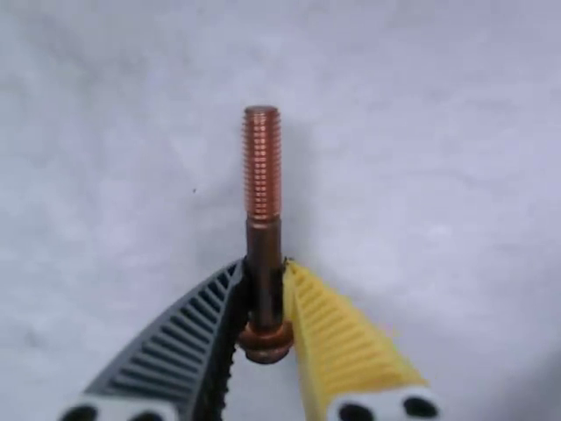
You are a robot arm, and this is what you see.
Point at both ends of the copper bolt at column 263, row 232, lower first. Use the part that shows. column 268, row 363 and column 259, row 105
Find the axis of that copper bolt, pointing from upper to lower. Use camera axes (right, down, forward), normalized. [0.01, 0.92, 0.38]
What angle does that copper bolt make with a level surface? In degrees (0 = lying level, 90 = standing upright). 1 degree
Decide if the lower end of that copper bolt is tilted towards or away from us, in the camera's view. away
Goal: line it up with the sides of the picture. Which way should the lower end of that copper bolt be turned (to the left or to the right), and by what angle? turn it 2 degrees left
